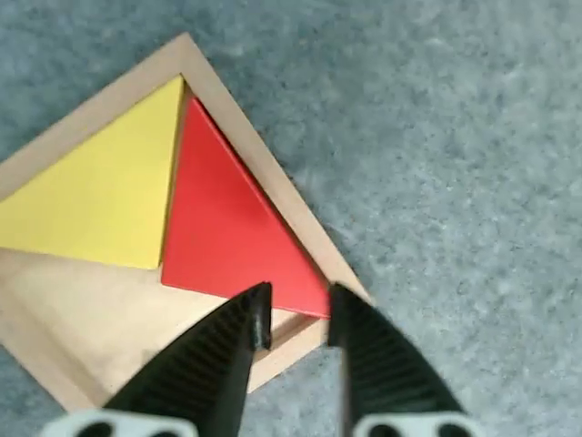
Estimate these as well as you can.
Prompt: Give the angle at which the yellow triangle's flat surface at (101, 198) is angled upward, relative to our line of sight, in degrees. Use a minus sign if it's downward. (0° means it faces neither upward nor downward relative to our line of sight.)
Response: -6

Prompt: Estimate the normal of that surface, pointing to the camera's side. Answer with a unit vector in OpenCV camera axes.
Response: [0.07, 0.14, -0.99]

